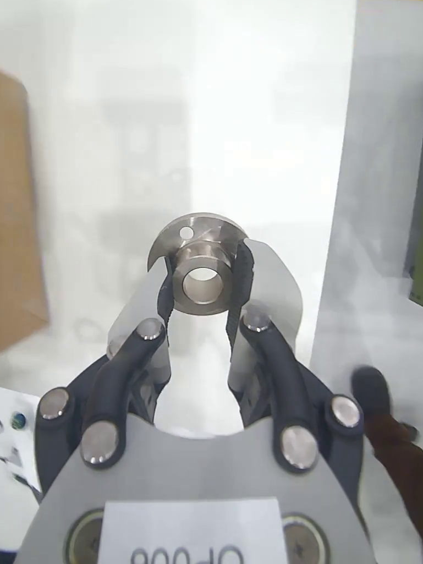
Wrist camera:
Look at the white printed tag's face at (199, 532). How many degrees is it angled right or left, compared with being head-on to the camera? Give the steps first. Normal (right, down, forward): (0.01, -0.79, -0.61)
Result: 0 deg
